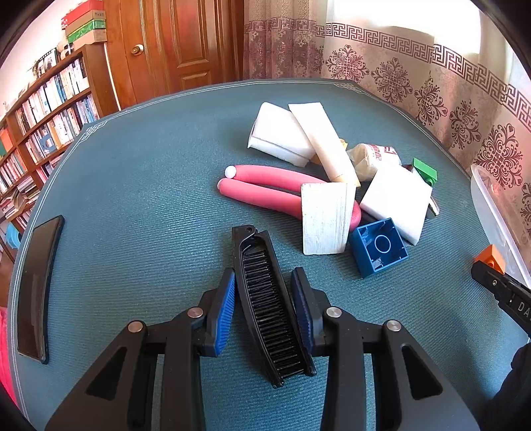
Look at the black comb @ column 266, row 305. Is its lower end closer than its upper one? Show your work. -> Ends: lower column 291, row 383; upper column 243, row 224
Axis, upper to lower (right, down, forward): [0.27, 0.75, -0.60]
Result: Yes
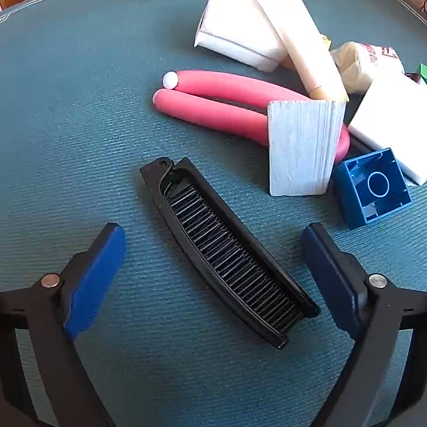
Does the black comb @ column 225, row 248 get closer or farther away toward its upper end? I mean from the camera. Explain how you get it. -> Ends: upper column 157, row 156; lower column 296, row 336
Axis, lower to upper (right, down, forward): [-0.58, -0.76, 0.28]
Result: Farther away
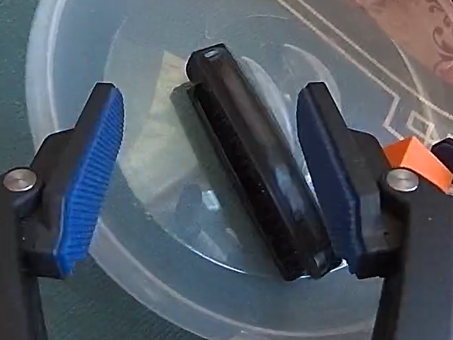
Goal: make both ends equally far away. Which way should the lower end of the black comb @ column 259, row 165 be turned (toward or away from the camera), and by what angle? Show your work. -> Ends: lower column 317, row 278; upper column 202, row 48
Axis, upper to lower (right, down, forward): [0.43, 0.90, -0.04]
Result: Turn it away from the camera by 1°
